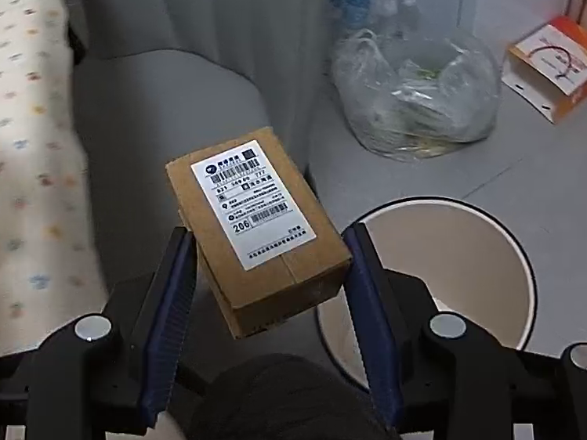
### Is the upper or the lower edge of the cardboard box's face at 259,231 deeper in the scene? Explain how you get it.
Normal (right, down, forward): [0.02, -0.44, -0.90]
Result: Upper.

